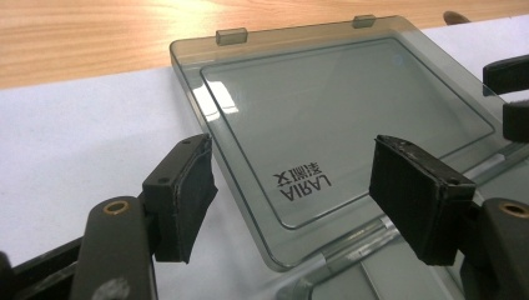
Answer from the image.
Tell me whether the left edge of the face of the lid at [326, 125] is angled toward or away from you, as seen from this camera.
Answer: Toward.
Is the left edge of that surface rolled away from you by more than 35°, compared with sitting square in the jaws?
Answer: No.
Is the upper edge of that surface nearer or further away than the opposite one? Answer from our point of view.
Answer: Further away.
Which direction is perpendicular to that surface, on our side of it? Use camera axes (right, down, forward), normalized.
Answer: [0.23, -0.49, -0.84]
